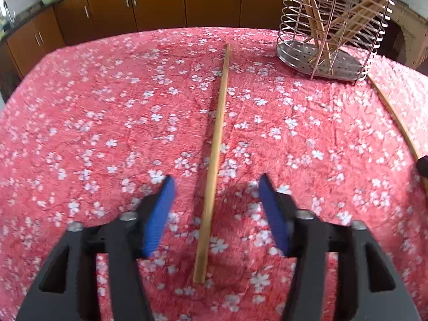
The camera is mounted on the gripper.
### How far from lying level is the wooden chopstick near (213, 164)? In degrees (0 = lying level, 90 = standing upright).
0 deg

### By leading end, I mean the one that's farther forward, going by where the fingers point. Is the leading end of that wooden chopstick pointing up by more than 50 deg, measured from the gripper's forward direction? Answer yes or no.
no

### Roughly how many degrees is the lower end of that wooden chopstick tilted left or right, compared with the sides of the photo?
left by 7 deg

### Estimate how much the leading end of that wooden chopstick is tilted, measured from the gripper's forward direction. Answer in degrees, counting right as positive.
7

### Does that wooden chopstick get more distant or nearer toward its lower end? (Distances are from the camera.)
nearer

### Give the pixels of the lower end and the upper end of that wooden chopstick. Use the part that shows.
(198, 283) and (228, 42)

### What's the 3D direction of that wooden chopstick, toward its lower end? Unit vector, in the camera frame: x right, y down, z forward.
[-0.11, 0.87, -0.48]

